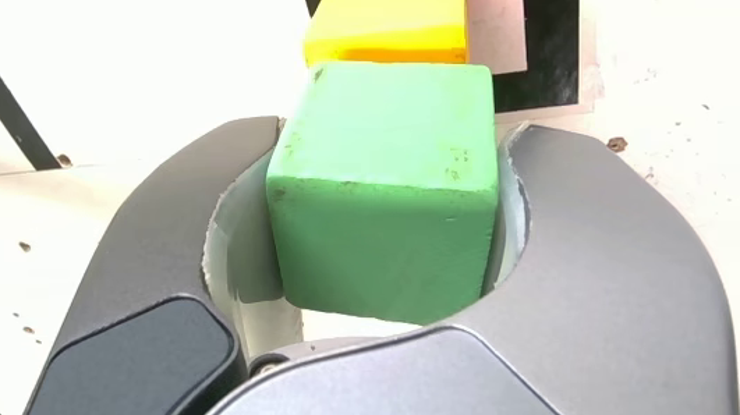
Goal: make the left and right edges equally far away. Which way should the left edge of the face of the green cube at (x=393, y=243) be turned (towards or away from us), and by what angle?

turn it 7° towards us

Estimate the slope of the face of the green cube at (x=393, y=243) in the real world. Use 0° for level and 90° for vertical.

5°

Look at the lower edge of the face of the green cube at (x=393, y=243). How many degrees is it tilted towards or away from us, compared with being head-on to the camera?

40° away from us

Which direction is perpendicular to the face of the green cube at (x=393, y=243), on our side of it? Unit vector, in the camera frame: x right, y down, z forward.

[-0.12, 0.60, -0.79]

